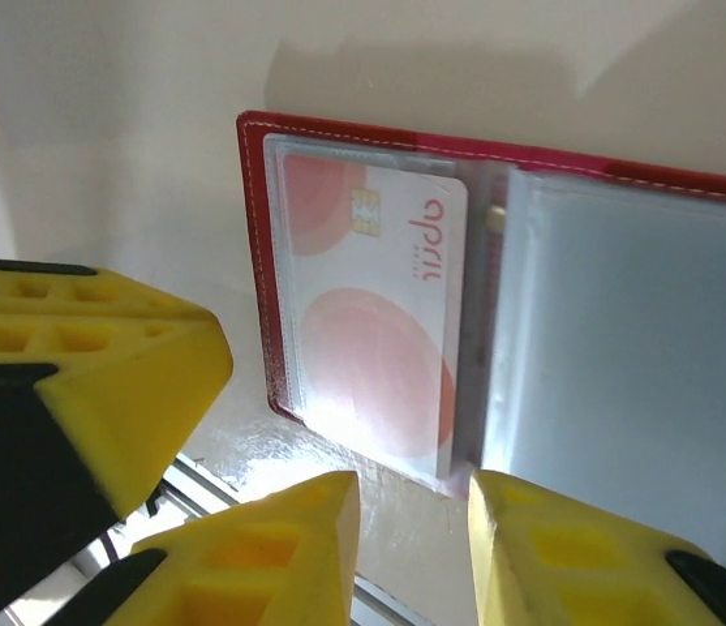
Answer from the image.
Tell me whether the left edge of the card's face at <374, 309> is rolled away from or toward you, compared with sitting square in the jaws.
away
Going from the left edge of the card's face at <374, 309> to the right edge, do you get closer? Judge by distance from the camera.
yes
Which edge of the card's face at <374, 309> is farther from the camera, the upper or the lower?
lower
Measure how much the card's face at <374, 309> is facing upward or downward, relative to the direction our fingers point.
0 deg
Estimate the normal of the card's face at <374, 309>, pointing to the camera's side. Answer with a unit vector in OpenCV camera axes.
x=-0.63, y=0.37, z=-0.68
